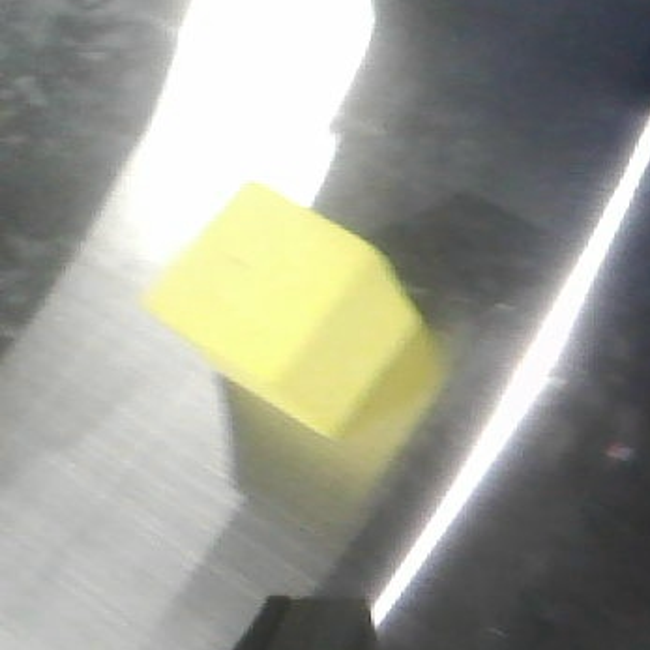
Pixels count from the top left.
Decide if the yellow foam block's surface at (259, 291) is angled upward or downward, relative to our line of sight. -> Up.
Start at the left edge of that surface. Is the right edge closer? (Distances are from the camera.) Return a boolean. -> True
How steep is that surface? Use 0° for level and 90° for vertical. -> 3°.
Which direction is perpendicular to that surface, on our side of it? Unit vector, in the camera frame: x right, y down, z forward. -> [-0.22, -0.49, -0.84]
